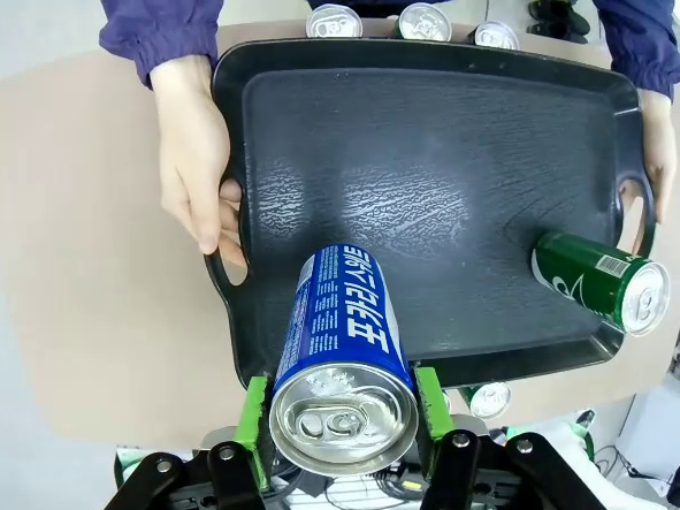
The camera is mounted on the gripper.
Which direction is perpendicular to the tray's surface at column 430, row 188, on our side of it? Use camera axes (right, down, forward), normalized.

x=0.08, y=0.20, z=-0.98

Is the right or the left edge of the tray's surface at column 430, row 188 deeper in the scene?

The right edge

